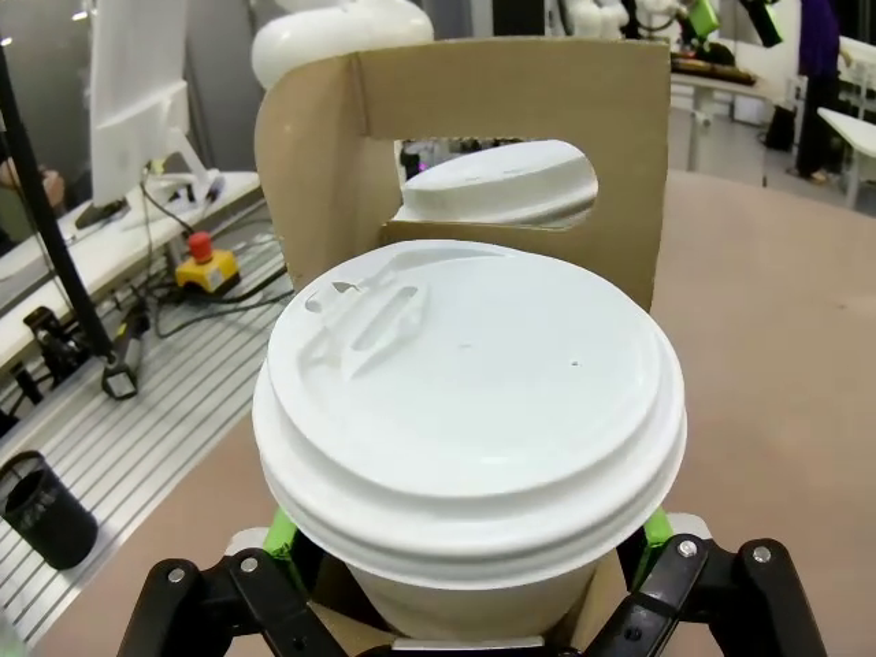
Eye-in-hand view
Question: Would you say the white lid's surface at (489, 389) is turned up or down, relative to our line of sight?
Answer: up

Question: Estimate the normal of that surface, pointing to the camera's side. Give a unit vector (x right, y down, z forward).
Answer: [-0.07, -0.75, -0.65]

